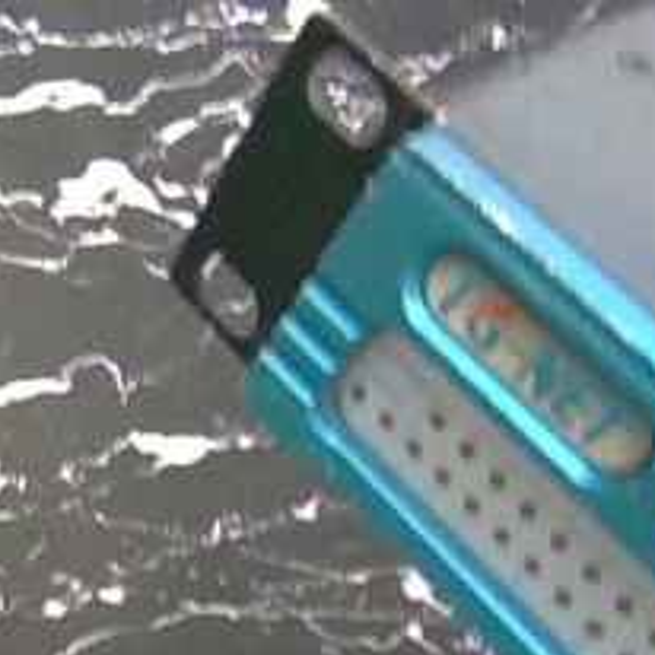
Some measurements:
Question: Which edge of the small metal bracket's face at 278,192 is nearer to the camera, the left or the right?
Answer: The right edge

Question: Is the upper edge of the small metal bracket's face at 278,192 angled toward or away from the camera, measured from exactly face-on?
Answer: Toward the camera

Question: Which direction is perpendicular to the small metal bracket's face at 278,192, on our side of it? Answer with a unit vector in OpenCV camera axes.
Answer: [-0.71, 0.19, -0.68]

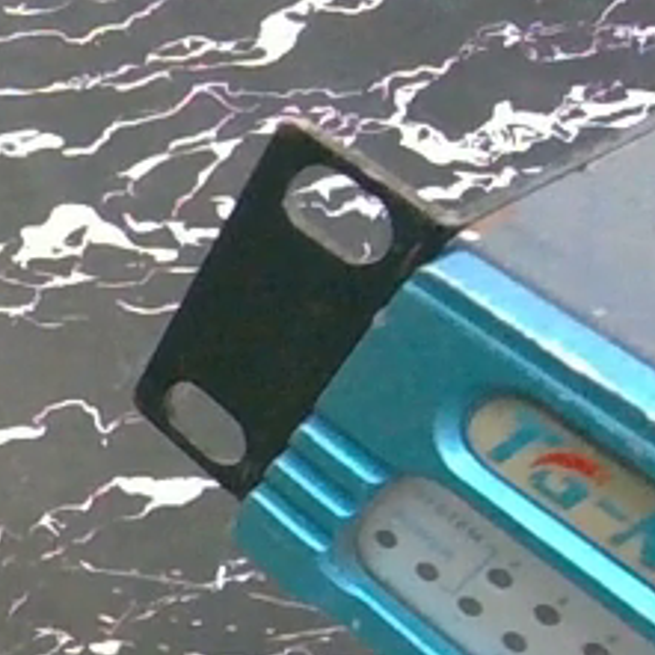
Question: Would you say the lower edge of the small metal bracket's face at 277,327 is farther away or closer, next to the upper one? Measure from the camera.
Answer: Farther away

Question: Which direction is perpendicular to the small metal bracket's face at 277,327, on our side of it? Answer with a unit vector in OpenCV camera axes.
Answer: [-0.64, 0.30, -0.71]

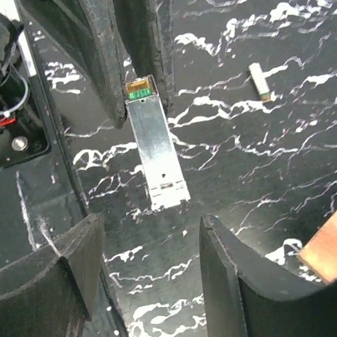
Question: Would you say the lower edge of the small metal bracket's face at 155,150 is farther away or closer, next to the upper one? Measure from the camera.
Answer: Closer

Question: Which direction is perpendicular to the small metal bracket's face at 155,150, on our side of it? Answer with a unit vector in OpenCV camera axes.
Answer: [-0.06, -0.30, -0.95]

